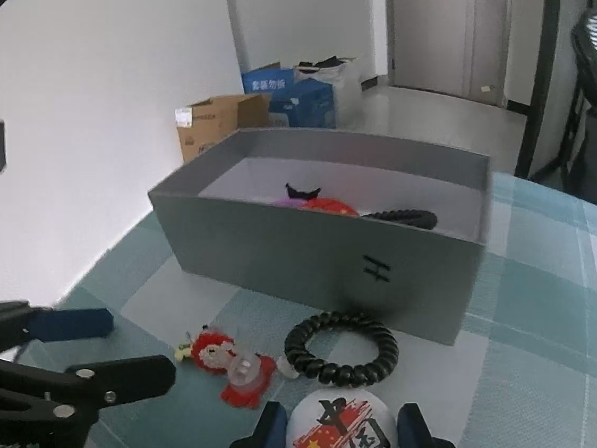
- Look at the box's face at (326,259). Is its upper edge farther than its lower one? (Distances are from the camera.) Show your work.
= Normal (right, down, forward): (-0.46, 0.55, -0.70)
Result: Nope.
